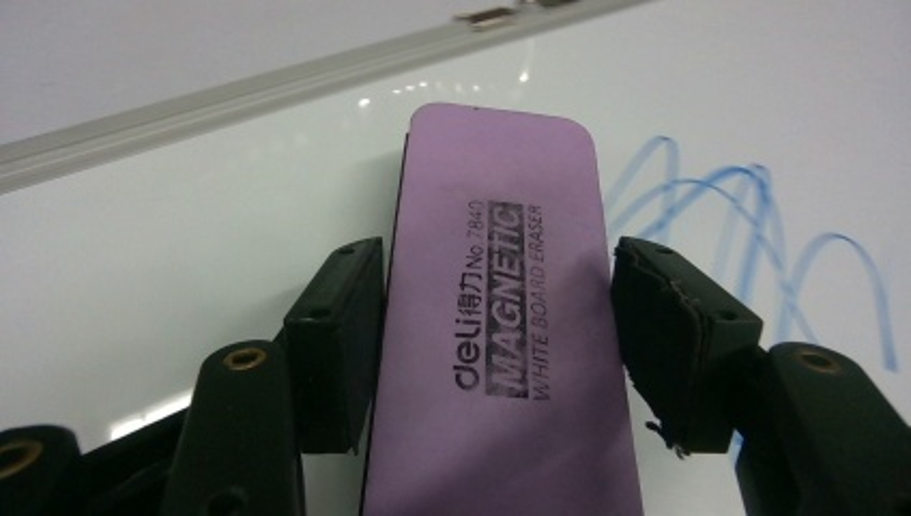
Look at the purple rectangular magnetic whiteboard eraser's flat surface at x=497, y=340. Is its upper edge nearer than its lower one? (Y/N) N
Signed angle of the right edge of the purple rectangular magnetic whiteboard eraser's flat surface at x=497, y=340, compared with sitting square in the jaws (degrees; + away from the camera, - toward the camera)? 5
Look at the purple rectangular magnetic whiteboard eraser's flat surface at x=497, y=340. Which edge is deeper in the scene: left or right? right
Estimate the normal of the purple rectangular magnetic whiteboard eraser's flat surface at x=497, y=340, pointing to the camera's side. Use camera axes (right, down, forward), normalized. x=0.09, y=-0.47, z=-0.88
